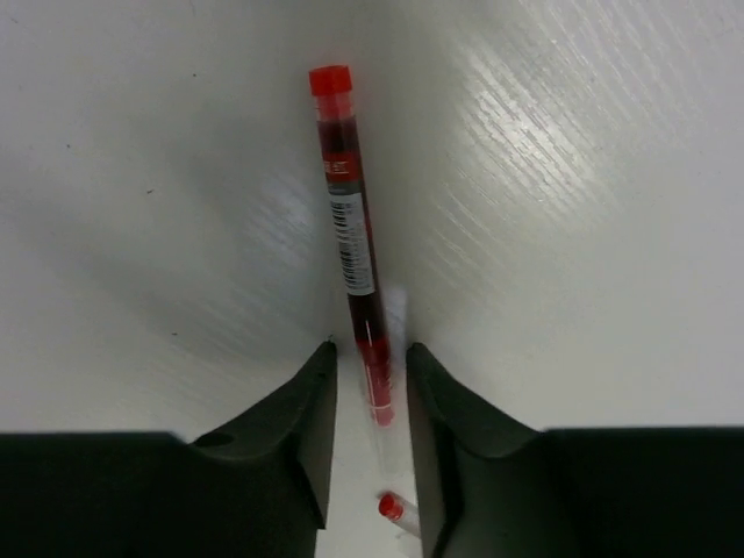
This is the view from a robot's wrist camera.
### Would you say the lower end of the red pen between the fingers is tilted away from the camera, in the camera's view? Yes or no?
yes

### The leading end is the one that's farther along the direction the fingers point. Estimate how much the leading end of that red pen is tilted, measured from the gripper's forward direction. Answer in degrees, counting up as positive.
73

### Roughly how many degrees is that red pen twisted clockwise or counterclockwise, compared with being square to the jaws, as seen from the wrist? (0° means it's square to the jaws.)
7 deg counterclockwise

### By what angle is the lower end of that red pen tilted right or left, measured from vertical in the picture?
10 deg right

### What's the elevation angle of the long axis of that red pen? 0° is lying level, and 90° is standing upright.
1 deg

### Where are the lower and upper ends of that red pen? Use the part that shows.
(387, 425) and (326, 66)

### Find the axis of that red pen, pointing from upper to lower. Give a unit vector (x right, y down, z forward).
(0.13, 0.85, 0.51)

